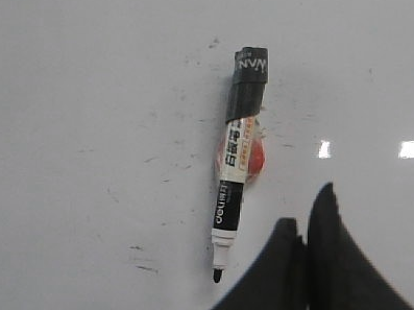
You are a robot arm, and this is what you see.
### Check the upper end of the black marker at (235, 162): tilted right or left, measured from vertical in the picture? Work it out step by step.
Ends: upper (254, 46); lower (215, 282)
Result: right

